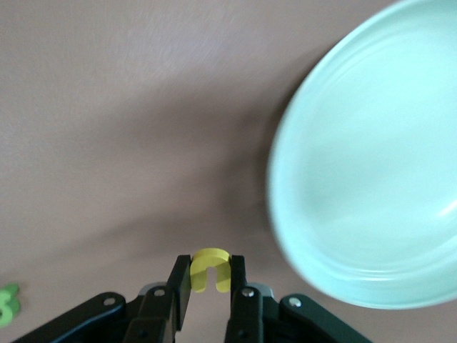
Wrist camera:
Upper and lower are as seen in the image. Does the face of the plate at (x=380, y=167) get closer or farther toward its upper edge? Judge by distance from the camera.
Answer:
closer
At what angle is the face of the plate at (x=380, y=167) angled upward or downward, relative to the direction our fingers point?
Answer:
11 deg down
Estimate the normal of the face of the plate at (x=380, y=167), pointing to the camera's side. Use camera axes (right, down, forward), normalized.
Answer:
(0.07, 0.30, -0.95)
